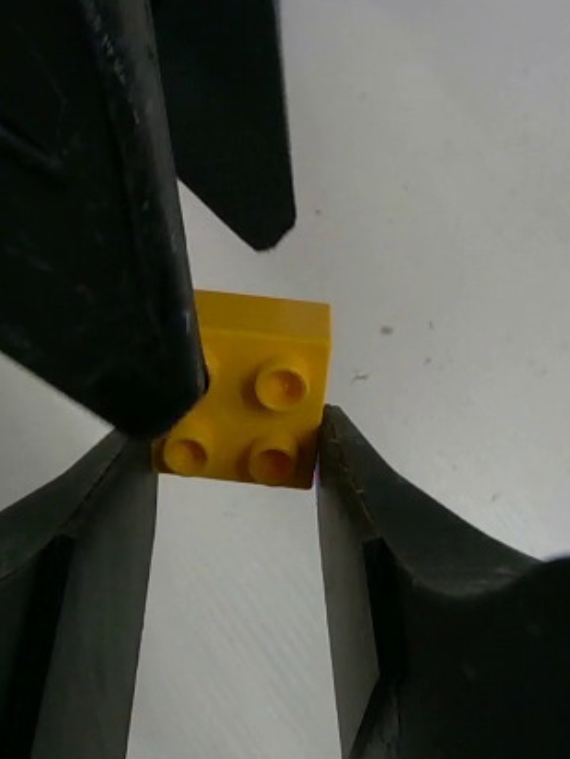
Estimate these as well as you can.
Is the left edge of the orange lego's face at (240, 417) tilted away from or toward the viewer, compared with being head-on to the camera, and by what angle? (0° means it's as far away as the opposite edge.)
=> 5 deg away from the viewer.
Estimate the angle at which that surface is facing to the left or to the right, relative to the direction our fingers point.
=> 3 deg to the left.
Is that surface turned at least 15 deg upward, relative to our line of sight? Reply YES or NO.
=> NO
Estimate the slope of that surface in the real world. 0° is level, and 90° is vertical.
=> 36 deg.
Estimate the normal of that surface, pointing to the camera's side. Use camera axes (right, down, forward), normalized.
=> x=-0.02, y=0.40, z=-0.92
